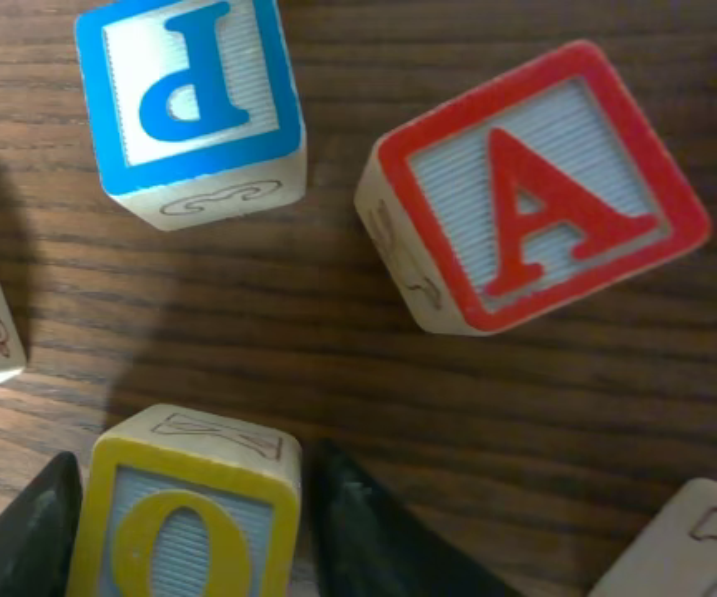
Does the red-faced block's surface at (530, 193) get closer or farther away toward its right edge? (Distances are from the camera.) Farther away.
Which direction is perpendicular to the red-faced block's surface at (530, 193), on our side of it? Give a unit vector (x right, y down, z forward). x=0.09, y=-0.05, z=-0.99
